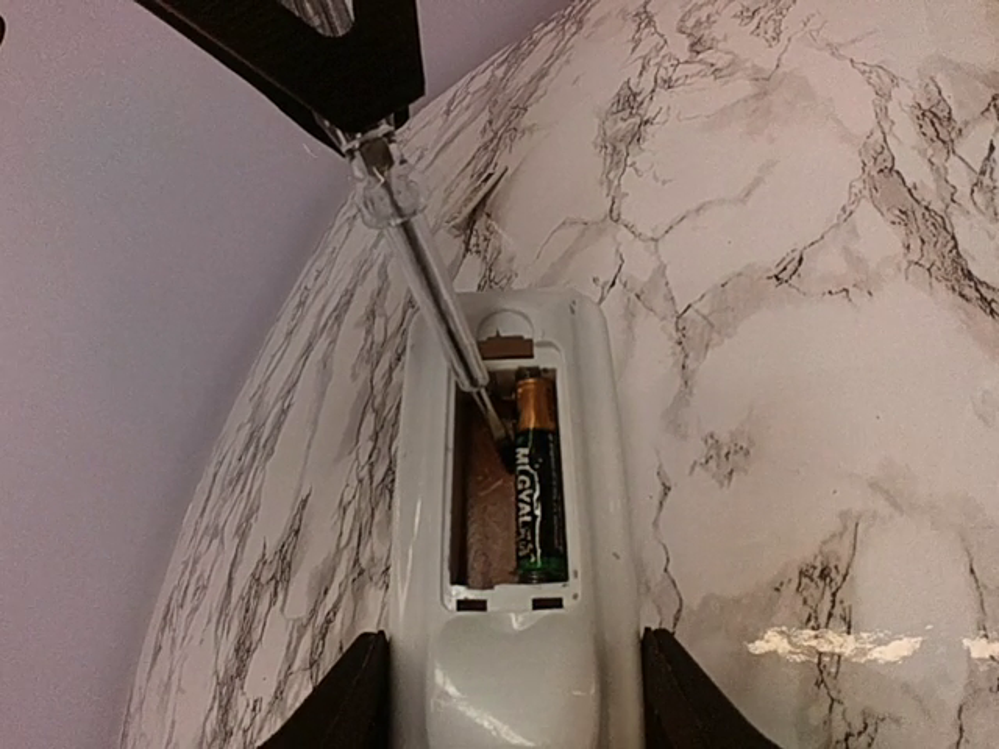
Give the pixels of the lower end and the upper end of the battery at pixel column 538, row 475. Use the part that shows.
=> column 544, row 582 and column 532, row 368
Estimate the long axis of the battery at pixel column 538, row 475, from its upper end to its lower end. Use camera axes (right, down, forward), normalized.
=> (0.02, 0.85, -0.53)
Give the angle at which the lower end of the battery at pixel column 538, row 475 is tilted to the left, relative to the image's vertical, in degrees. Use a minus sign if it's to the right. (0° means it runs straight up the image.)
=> -3
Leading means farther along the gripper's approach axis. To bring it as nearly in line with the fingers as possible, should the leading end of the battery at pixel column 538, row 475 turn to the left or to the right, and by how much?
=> Turn it right by 1 degree.
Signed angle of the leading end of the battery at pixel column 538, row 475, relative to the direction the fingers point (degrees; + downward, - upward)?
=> -35
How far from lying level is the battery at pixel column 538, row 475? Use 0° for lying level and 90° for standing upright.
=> 8 degrees.
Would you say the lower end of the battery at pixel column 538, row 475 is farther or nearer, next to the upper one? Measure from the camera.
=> Nearer.
